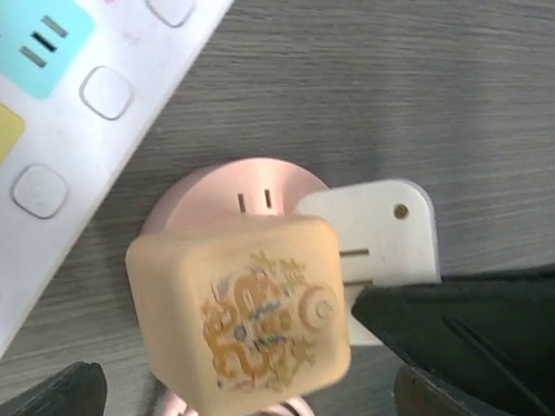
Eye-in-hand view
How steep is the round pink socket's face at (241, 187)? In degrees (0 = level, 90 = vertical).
2°
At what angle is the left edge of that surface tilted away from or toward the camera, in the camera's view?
Toward the camera by 26°
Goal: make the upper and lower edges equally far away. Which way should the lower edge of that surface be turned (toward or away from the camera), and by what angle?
Turn it away from the camera by 6°
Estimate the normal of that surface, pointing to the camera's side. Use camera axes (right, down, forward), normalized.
x=0.50, y=-0.06, z=-0.87
